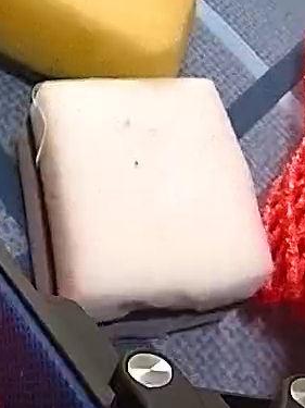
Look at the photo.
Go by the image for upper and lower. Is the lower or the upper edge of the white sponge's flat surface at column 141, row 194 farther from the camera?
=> upper
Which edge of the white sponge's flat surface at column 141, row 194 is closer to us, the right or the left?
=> left
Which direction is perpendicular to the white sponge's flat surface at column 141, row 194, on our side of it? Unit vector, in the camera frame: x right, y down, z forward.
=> (0.40, -0.51, -0.76)
